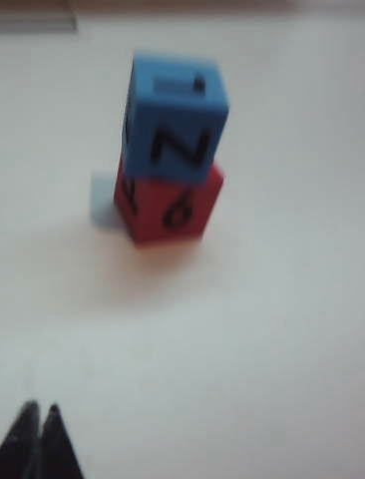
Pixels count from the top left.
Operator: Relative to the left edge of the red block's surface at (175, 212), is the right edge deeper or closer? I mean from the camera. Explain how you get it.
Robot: Normal (right, down, forward): [0.41, 0.70, -0.58]
Result: Deeper.
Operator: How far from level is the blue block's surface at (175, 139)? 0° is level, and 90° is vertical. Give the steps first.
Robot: Normal (right, down, forward): [0.09, 0.71, -0.70]
Up: [0.25, -0.69, -0.68]
Result: 89 deg.
